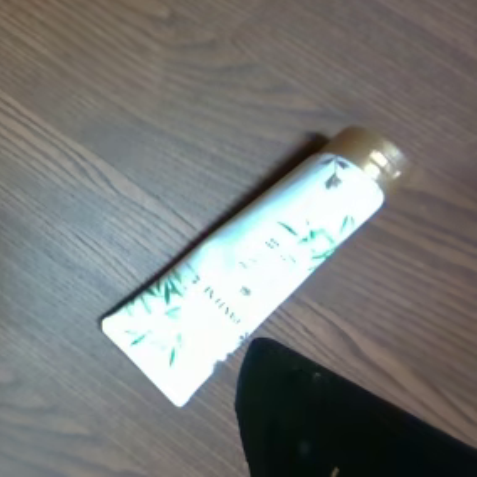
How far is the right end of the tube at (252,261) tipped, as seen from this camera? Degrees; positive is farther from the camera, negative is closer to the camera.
8

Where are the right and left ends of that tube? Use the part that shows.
(386,139) and (135,366)

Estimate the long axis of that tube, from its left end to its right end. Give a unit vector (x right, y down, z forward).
[0.69, -0.71, 0.15]

